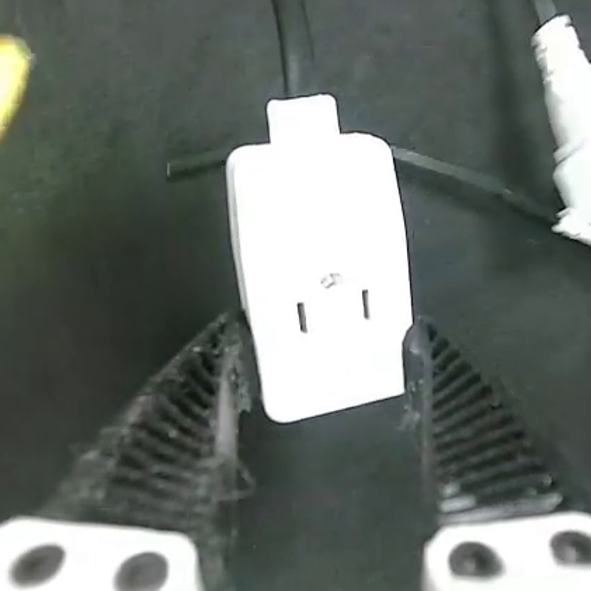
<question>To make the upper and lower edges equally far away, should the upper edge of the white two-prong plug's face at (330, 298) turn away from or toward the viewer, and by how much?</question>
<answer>turn it away from the viewer by 11 degrees</answer>
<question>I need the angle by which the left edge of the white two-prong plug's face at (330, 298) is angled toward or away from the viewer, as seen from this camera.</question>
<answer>toward the viewer by 11 degrees</answer>
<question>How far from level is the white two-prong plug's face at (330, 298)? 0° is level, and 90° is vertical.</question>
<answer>2 degrees</answer>
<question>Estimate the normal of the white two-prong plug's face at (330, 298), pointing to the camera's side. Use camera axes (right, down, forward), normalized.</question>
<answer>x=0.13, y=0.19, z=-0.97</answer>
